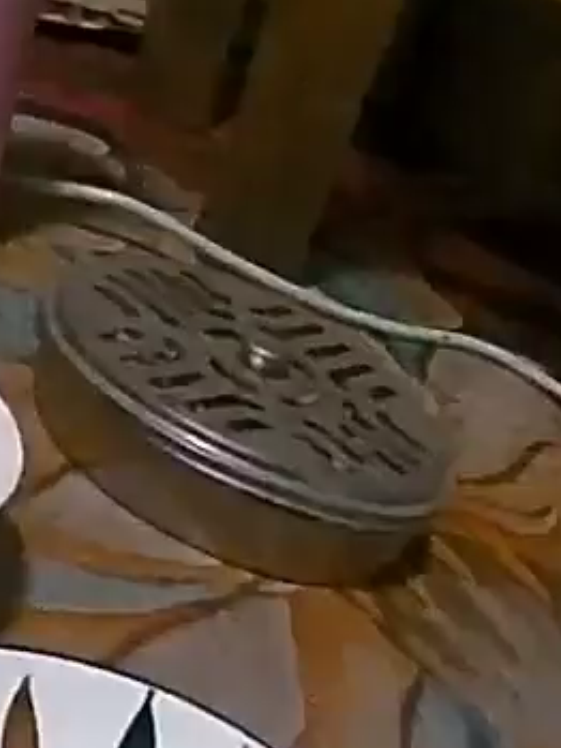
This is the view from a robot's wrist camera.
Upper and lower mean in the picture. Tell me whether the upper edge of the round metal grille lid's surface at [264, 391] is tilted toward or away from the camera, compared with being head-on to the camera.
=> away
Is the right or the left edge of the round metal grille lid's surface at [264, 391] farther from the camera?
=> right
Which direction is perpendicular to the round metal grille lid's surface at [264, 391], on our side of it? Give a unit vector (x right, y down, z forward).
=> x=0.39, y=-0.82, z=-0.42
